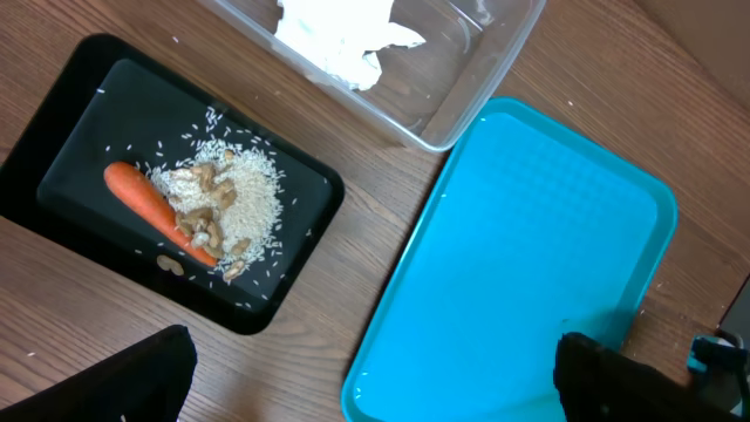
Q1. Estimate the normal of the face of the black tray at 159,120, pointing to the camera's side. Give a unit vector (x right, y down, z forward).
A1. (0.15, 0.09, -0.98)

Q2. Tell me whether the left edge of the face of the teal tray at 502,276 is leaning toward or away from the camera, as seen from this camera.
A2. Toward

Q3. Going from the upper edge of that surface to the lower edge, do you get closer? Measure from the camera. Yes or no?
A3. No

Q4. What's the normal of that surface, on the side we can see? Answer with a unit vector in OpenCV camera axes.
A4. (0.15, 0.07, -0.99)

